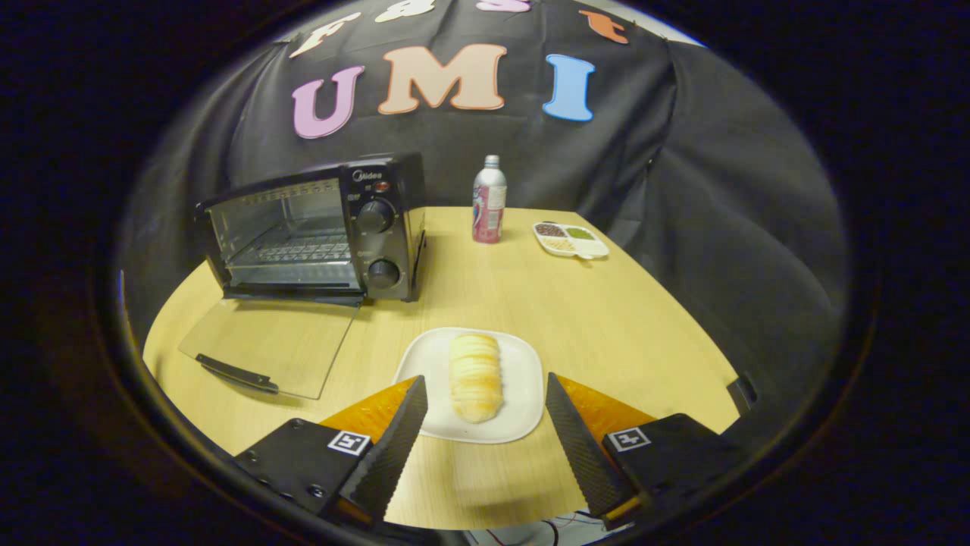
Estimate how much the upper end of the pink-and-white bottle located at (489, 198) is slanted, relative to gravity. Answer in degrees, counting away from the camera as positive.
7

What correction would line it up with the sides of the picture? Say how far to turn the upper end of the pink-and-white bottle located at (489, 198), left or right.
Turn it left by 3°.

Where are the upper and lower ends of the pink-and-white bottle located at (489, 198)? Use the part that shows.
(491, 155) and (486, 243)

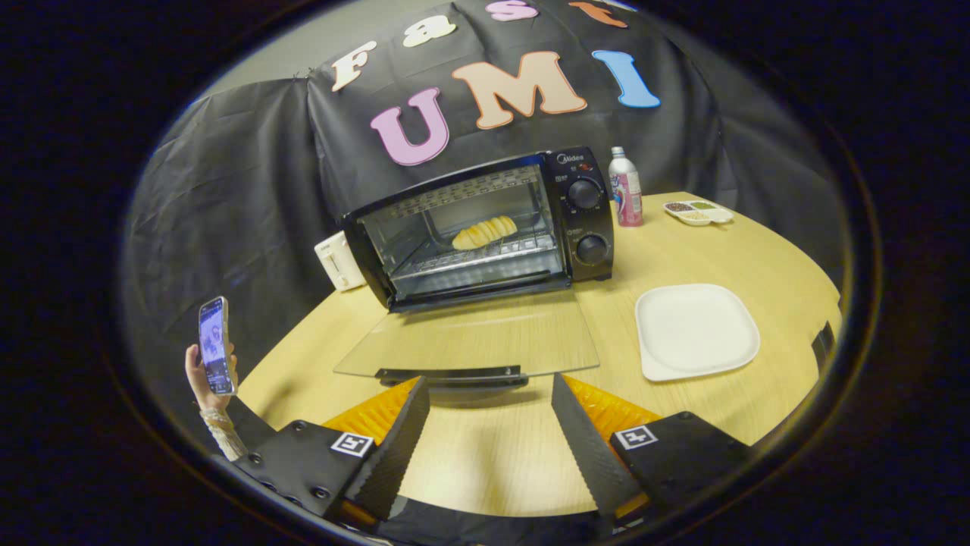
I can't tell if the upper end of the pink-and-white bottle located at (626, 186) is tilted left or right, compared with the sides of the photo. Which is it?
Left.

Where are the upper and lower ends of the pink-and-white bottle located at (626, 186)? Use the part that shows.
(616, 146) and (633, 227)

